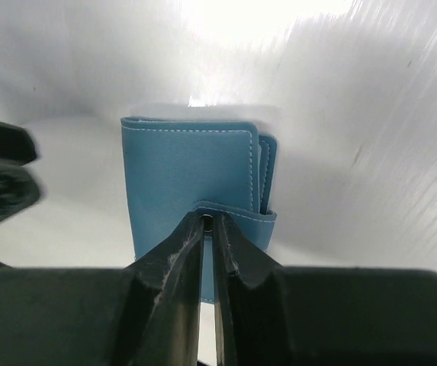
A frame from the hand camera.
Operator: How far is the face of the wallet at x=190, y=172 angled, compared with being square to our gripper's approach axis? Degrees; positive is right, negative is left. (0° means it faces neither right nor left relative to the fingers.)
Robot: -21
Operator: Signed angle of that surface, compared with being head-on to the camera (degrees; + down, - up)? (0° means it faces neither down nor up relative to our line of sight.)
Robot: 24
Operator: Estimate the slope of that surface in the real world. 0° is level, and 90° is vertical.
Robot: 3 degrees
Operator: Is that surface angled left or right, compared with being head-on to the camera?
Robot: Left
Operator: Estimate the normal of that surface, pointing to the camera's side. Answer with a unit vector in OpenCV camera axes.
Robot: [-0.31, 0.40, -0.86]
